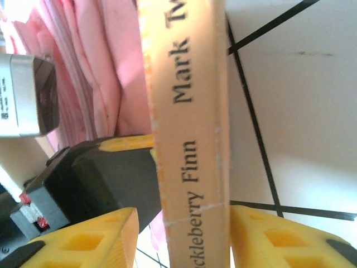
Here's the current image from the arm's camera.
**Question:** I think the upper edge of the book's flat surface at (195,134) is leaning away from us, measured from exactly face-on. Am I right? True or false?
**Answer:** false

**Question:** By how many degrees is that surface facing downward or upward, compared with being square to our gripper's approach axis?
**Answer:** 8 deg up

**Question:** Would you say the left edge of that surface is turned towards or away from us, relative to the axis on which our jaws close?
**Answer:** away

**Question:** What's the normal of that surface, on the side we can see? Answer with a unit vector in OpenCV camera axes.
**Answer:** [-0.15, 0.31, -0.94]

